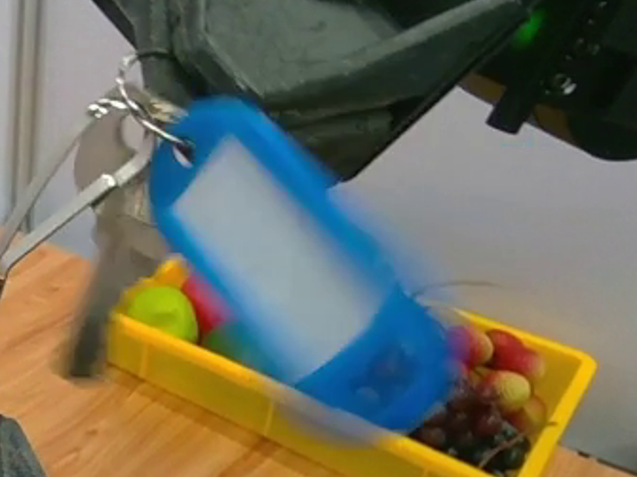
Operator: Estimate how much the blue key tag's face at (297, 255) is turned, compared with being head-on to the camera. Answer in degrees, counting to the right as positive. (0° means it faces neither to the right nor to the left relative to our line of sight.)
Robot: -24
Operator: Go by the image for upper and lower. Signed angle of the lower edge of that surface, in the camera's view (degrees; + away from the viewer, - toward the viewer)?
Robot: 7
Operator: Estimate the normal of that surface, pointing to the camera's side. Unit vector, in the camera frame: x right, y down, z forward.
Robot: (-0.38, 0.09, -0.92)
